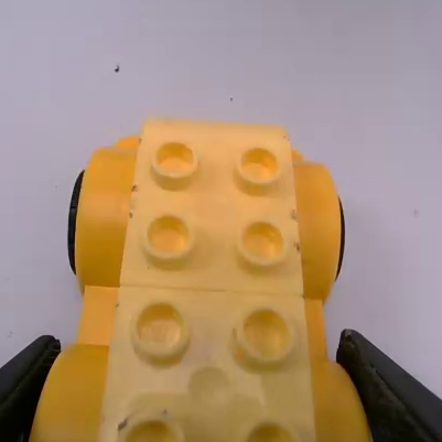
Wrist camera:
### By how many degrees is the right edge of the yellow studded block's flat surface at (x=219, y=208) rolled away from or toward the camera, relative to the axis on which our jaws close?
5 degrees away.

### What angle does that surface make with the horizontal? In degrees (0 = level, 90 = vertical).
5 degrees.

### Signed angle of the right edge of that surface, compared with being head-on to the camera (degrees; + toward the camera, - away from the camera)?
-8

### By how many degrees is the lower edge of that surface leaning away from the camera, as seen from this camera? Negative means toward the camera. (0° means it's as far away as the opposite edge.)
-24

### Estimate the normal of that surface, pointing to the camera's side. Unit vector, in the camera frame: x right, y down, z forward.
x=0.13, y=-0.37, z=-0.92

